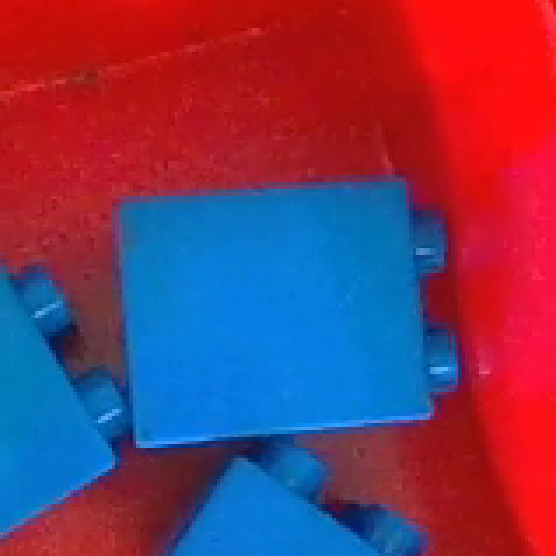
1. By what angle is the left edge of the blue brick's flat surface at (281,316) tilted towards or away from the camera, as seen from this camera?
5° towards
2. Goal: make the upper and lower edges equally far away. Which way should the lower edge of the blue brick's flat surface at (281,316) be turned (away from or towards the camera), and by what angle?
turn it 5° away from the camera
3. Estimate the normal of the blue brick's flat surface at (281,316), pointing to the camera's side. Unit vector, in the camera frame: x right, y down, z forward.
x=0.08, y=-0.12, z=-0.99
